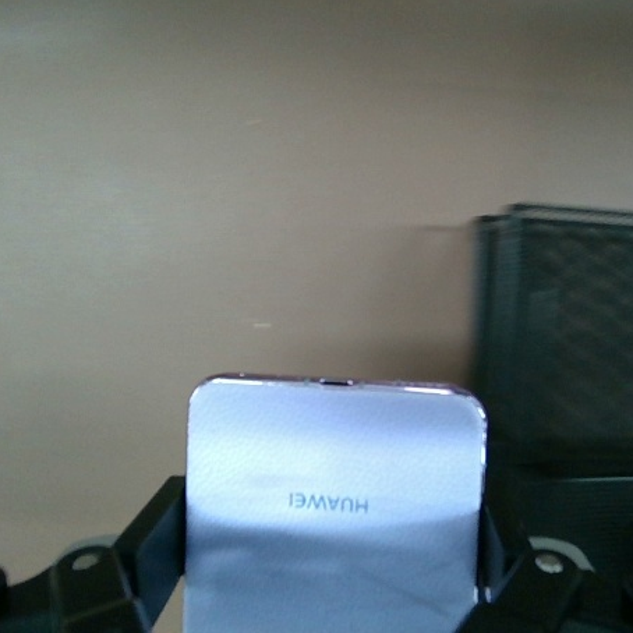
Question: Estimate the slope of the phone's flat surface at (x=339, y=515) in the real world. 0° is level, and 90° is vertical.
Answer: 10 degrees

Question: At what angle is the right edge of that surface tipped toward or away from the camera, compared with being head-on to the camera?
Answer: toward by 7 degrees

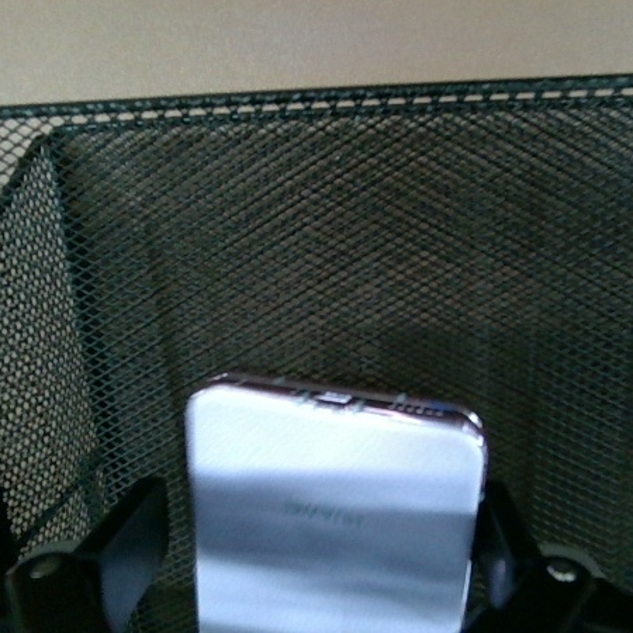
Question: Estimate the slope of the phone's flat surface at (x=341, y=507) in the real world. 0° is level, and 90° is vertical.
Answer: 3 degrees

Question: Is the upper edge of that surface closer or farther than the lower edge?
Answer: closer

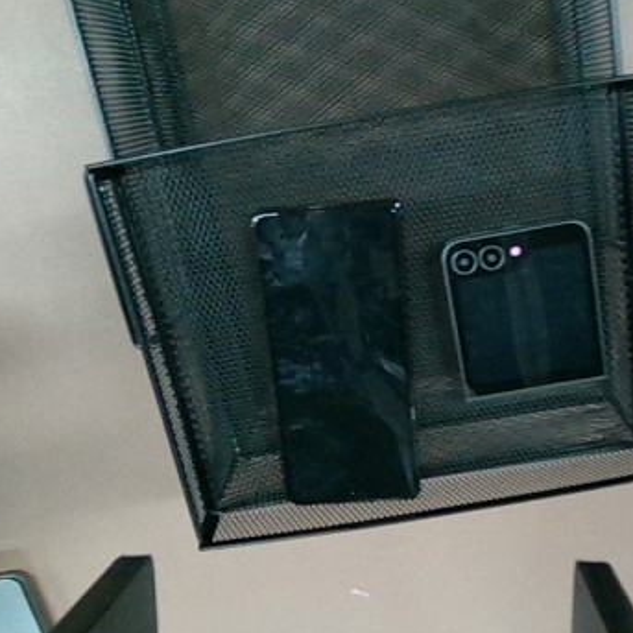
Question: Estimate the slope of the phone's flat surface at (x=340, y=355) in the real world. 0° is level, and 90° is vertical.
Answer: 2 degrees

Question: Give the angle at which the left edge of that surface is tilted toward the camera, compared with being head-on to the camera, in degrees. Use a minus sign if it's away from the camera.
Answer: -5

